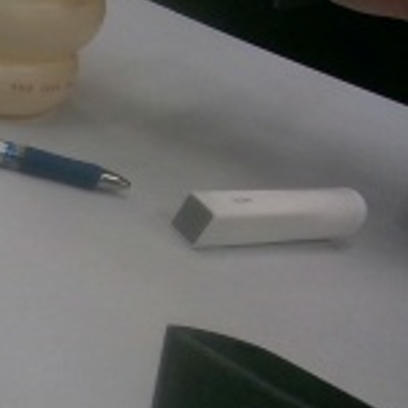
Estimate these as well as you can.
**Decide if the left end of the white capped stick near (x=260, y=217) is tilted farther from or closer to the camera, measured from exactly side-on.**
closer

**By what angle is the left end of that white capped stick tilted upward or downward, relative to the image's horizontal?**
3° down

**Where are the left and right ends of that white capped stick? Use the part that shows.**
(x=172, y=221) and (x=365, y=212)

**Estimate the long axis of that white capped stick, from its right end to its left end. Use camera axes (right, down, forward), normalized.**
x=-0.70, y=0.00, z=-0.71

